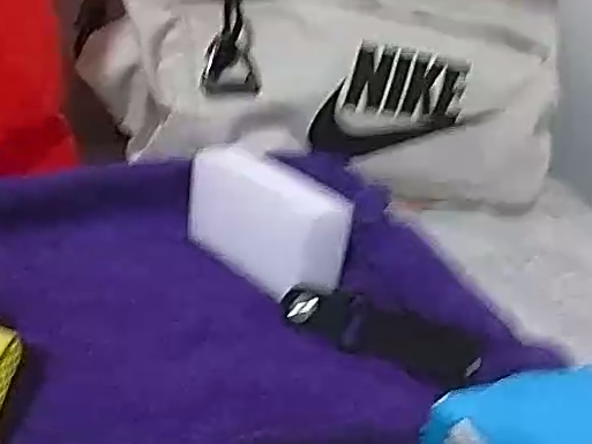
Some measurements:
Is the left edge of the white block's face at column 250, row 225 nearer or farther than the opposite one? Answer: farther
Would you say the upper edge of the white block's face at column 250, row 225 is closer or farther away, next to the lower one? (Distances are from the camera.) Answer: closer
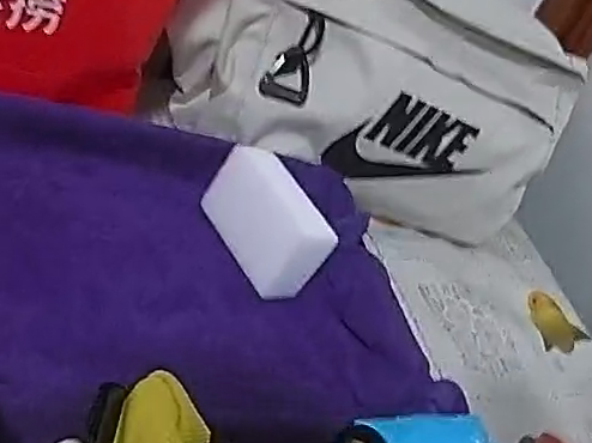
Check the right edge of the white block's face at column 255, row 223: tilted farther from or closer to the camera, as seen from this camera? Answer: closer
